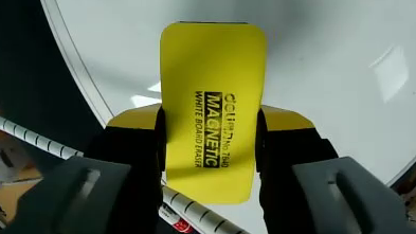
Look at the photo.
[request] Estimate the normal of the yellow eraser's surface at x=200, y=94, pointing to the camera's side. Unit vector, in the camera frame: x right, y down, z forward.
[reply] [-0.01, 0.41, -0.91]
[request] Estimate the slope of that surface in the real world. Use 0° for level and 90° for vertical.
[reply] 2 deg
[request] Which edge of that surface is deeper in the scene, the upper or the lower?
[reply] Lower
